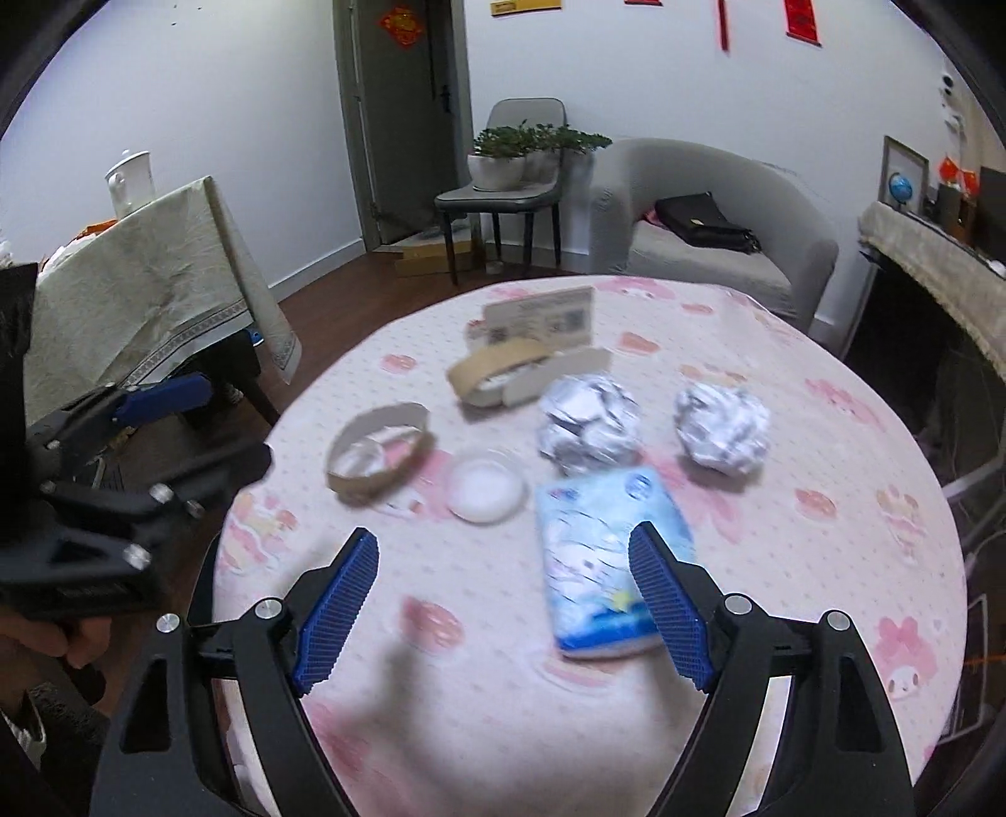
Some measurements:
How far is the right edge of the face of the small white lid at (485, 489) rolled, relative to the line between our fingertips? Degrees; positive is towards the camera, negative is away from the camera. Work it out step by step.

Normal (right, down, forward): [-0.05, -0.75, -0.66]
Line between the fingertips: [1.00, 0.00, 0.00]
Result: 3

